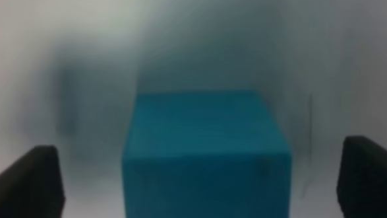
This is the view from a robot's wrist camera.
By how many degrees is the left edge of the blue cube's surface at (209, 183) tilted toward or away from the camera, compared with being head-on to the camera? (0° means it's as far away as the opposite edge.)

8° toward

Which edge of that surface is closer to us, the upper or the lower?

Upper

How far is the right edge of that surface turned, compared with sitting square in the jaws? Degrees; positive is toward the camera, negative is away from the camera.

-1

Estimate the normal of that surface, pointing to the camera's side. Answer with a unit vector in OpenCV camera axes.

(0.08, 0.34, -0.94)

